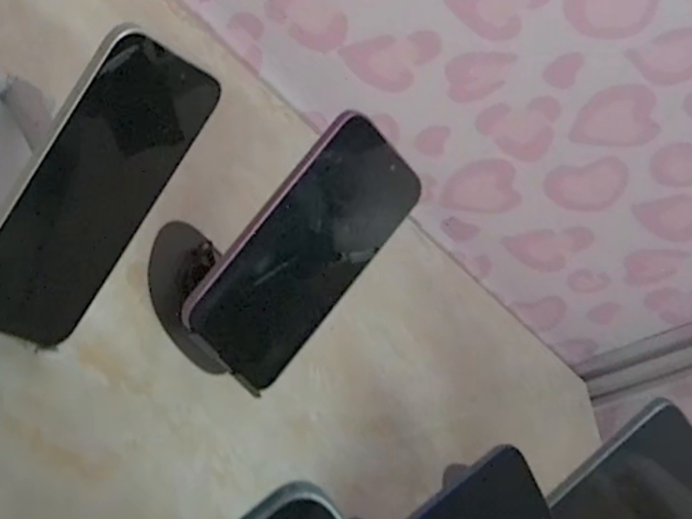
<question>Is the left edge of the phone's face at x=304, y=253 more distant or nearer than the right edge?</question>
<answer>nearer</answer>
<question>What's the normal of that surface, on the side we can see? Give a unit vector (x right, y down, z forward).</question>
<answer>x=0.51, y=0.36, z=-0.78</answer>
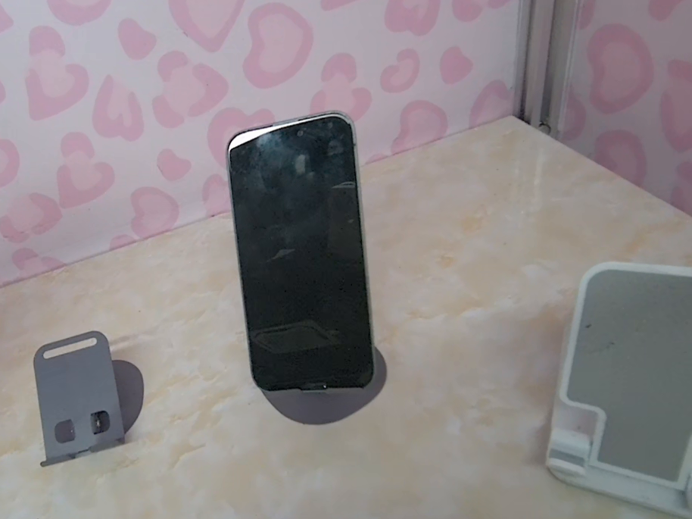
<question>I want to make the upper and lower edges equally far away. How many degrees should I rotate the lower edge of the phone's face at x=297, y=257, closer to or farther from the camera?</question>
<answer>turn it closer to the camera by 5 degrees</answer>
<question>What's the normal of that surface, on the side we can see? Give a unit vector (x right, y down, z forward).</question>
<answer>x=0.01, y=0.09, z=-1.00</answer>
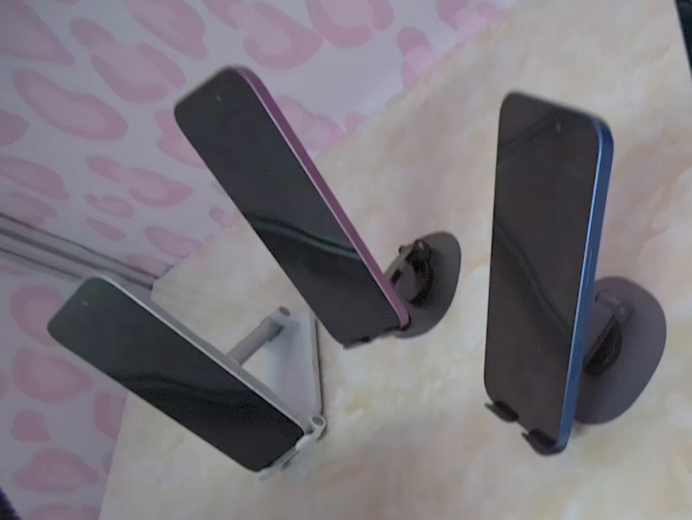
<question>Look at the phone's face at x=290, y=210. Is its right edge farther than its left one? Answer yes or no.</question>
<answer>no</answer>
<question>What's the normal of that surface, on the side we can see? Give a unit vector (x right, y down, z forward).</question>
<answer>x=-0.66, y=0.39, z=-0.64</answer>
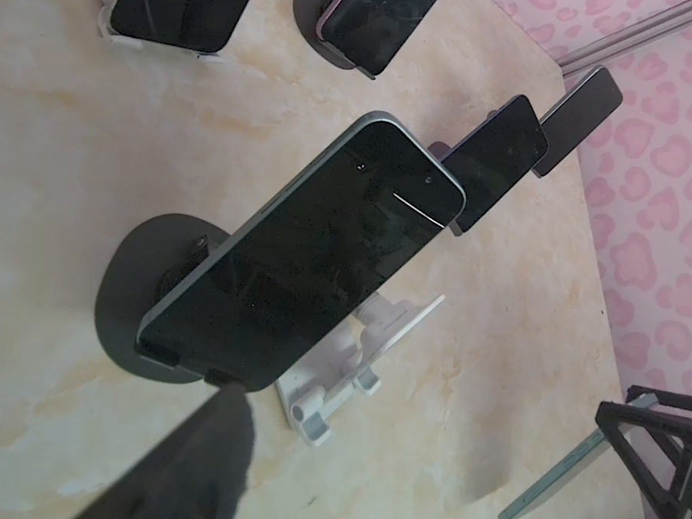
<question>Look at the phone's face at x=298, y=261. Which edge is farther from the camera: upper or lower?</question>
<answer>lower</answer>
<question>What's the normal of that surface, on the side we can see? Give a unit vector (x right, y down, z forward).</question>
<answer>x=0.13, y=0.64, z=-0.76</answer>
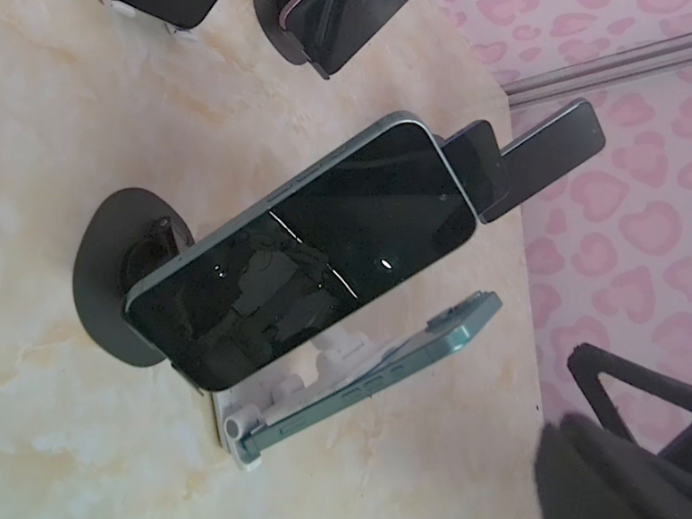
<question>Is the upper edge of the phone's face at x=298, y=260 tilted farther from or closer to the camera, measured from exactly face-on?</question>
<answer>closer</answer>
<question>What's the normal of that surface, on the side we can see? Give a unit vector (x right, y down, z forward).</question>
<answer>x=0.23, y=0.62, z=-0.75</answer>
